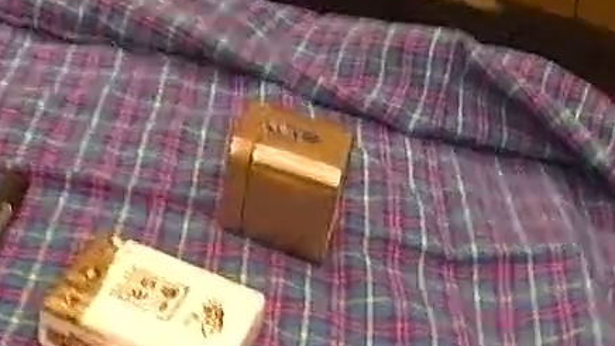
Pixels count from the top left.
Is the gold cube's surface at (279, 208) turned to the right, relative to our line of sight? no
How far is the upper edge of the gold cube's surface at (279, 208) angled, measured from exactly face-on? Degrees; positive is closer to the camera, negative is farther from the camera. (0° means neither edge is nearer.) 32
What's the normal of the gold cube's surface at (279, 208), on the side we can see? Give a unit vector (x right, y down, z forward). x=-0.22, y=0.48, z=-0.85
